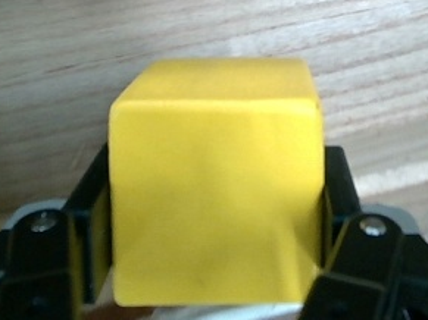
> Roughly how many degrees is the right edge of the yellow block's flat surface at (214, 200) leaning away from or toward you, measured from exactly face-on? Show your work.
Normal (right, down, forward): (-0.07, 0.32, -0.95)
Result: toward me by 4°
